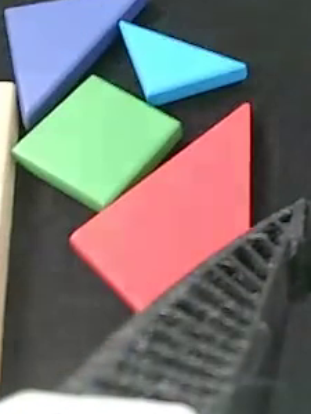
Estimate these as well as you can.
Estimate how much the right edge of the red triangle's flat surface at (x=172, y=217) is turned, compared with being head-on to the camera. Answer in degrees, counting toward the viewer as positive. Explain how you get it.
Normal (right, down, forward): (-0.15, -0.37, -0.92)
Result: 8

